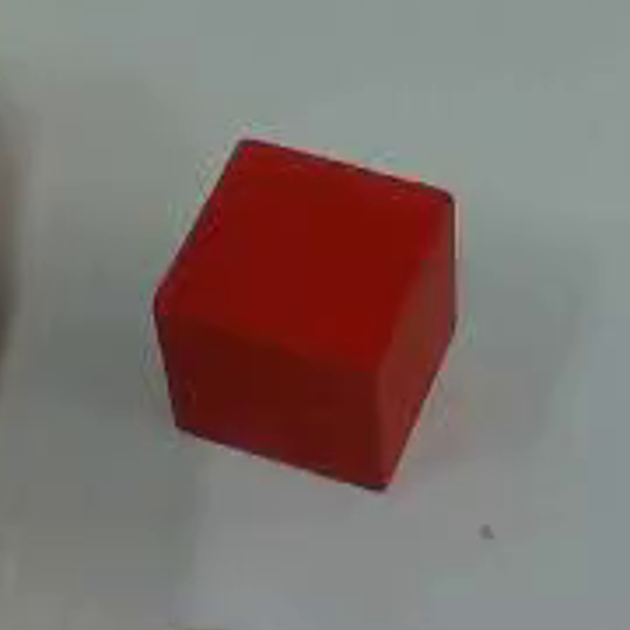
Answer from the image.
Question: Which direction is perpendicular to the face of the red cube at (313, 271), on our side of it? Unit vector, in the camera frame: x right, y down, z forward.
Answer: (-0.07, -0.59, -0.80)

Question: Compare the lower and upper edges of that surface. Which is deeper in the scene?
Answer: upper

